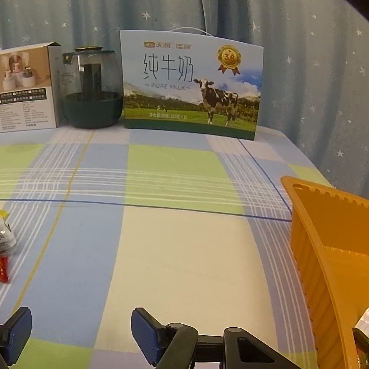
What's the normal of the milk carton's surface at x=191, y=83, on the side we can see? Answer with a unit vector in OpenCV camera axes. [0.11, 0.46, -0.88]
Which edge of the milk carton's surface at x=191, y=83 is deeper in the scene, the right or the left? Right.
